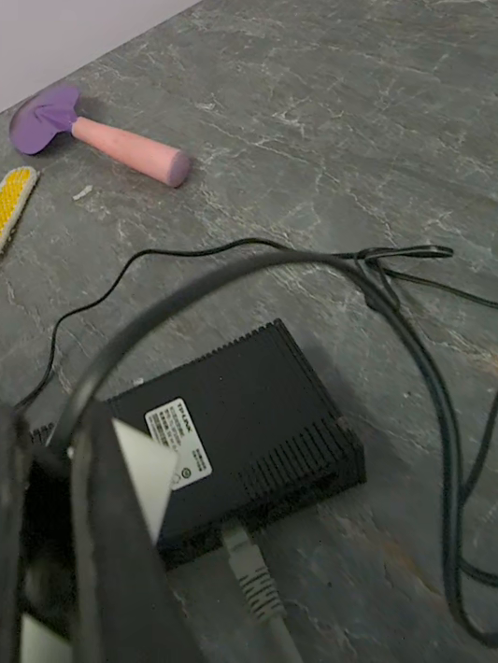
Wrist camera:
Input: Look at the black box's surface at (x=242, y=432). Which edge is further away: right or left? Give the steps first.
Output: Normal (right, down, forward): [-0.15, -0.57, -0.81]
Result: Left
